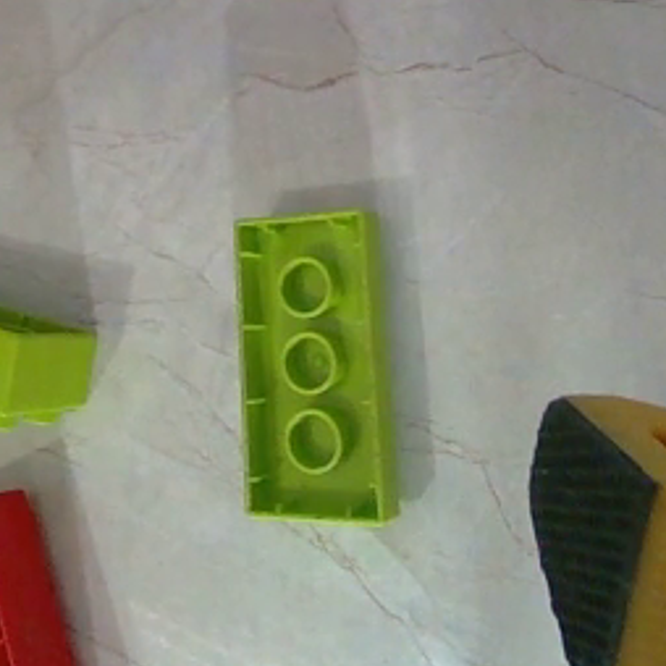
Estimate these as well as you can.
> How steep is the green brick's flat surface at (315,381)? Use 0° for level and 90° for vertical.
3 degrees.
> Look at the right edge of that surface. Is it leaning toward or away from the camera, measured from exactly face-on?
Toward.
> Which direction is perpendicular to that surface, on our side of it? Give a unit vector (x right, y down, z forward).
x=-0.36, y=-0.01, z=-0.93
